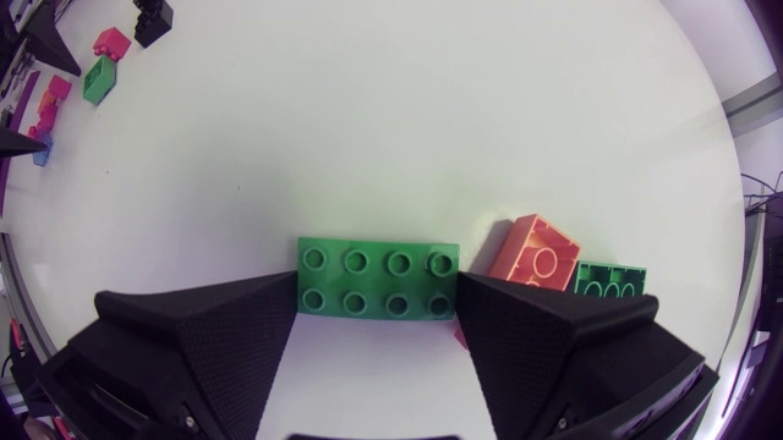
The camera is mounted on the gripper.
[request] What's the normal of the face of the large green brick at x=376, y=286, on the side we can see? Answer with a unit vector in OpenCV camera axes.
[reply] [0.02, -0.06, -1.00]
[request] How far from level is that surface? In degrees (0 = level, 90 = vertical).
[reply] 2 degrees.
